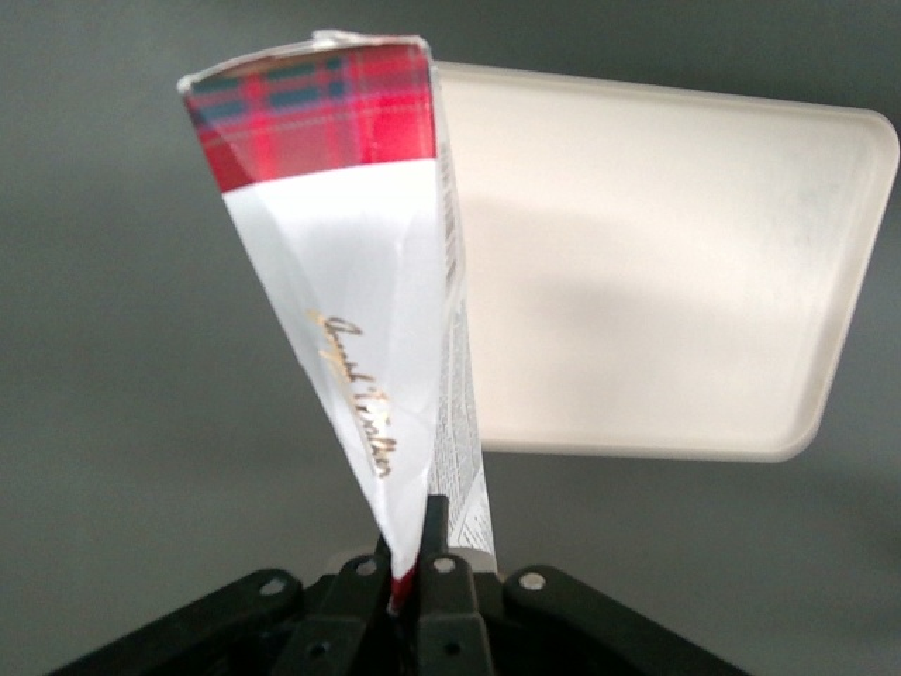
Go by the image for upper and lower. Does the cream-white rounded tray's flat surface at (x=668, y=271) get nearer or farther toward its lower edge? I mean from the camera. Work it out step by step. Normal (right, down, forward): x=0.04, y=0.26, z=-0.96
Result: farther
